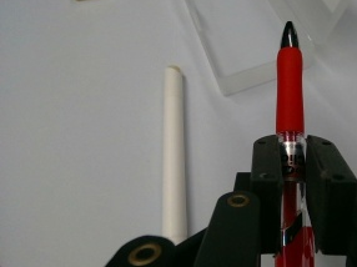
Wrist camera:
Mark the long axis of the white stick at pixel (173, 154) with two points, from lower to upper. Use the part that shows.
(174, 244) and (173, 67)
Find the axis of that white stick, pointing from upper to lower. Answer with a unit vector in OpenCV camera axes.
[0.01, 0.88, -0.48]
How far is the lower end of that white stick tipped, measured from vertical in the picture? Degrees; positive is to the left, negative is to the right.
0
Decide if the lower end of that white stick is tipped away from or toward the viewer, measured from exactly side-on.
Toward the viewer
